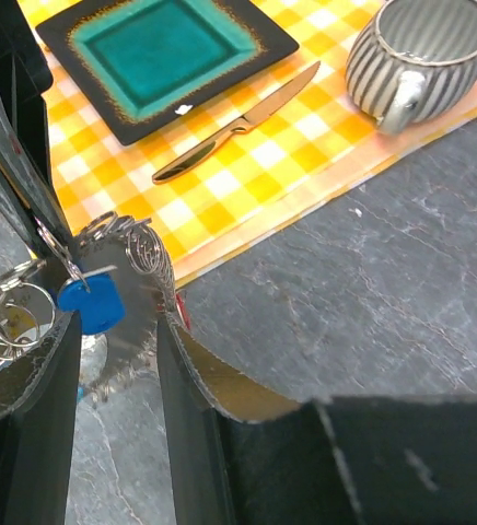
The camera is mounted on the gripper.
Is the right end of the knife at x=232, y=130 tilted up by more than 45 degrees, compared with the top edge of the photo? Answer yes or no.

no

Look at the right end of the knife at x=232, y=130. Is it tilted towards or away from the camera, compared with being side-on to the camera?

away

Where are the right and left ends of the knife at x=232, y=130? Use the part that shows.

x=322, y=68 and x=154, y=184

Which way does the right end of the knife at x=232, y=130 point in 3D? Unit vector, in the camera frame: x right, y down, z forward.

[0.75, -0.58, 0.32]

